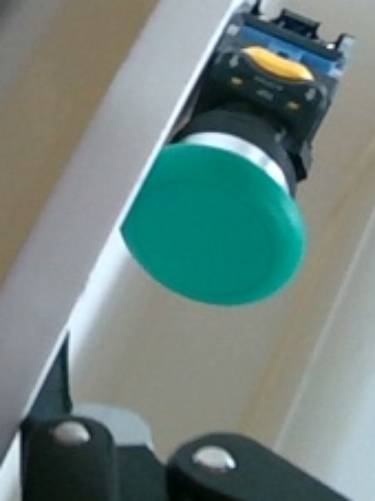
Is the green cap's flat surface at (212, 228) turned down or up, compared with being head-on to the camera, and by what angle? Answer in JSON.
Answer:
{"direction": "down", "degrees": 34}
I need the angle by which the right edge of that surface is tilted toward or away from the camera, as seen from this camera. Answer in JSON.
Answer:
{"direction": "toward", "degrees": 7}
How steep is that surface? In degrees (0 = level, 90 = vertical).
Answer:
80°
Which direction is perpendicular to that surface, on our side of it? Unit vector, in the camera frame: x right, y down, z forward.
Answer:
x=-0.13, y=0.58, z=-0.80
